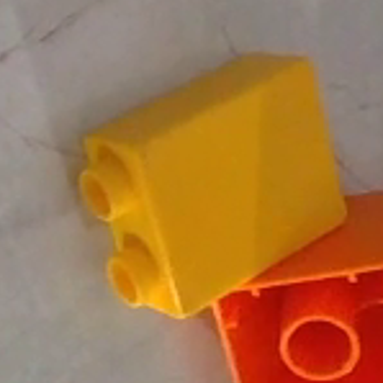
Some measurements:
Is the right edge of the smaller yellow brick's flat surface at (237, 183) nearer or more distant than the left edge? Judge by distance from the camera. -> More distant.
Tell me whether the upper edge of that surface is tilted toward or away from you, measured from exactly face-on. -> Toward.
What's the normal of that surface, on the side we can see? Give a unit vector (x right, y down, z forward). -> [0.60, 0.15, -0.79]
